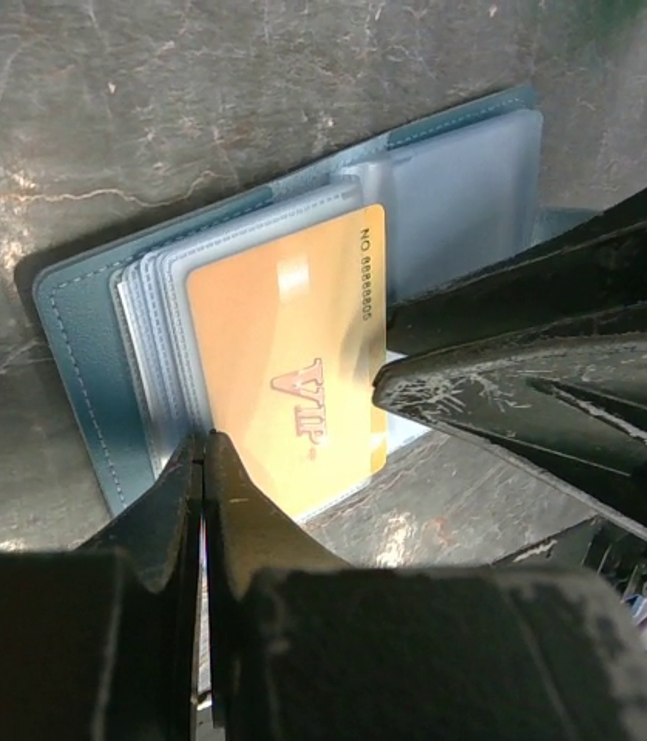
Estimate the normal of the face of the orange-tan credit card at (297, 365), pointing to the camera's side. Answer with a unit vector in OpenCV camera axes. (0.62, 0.36, -0.70)
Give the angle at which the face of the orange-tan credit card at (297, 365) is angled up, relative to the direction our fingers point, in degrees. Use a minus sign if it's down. 25
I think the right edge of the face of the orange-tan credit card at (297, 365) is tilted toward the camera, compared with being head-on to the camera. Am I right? No
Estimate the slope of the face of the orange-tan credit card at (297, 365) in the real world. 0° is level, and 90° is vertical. 4 deg
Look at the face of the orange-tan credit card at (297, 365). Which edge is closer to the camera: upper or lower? The upper edge
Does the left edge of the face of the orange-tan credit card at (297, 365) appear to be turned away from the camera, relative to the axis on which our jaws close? No
